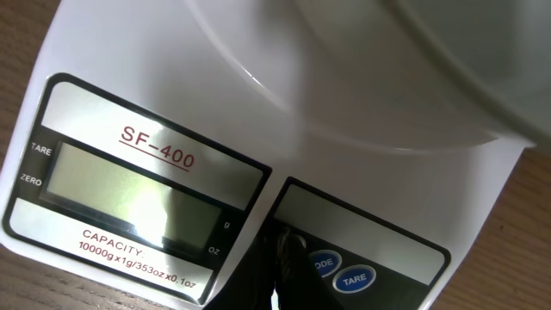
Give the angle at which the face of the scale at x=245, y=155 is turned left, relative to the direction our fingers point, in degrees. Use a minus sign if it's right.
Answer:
-5
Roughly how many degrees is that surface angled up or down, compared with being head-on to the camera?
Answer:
down by 12 degrees
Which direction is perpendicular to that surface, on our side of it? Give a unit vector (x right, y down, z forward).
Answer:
x=0.07, y=0.21, z=-0.97
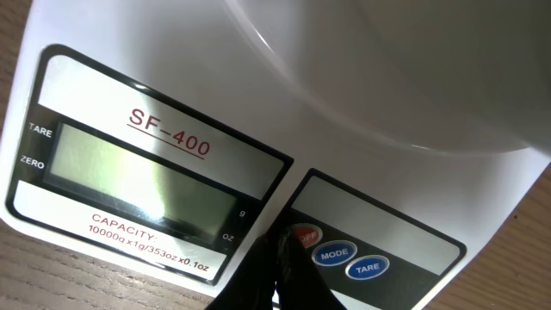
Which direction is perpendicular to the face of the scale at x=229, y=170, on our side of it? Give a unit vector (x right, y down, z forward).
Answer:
x=0.07, y=0.37, z=-0.93
